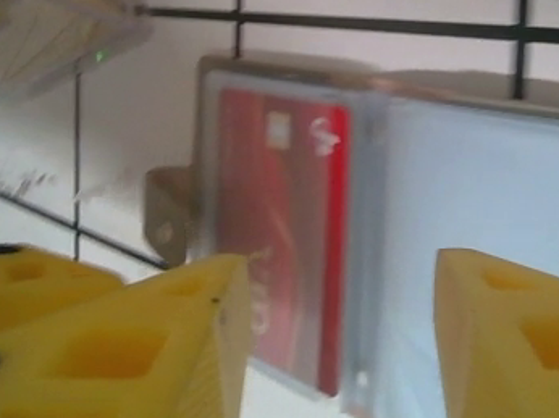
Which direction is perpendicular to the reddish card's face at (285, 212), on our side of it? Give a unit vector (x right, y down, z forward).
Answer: [-0.67, 0.22, -0.71]
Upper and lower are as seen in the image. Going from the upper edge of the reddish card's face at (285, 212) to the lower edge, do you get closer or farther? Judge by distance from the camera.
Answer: farther
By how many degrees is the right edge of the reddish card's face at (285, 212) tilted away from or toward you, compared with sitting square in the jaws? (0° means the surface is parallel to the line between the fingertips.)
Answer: 37° toward me
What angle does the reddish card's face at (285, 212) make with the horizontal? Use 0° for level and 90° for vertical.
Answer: 1°
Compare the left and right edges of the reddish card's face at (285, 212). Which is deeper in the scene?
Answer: the left edge
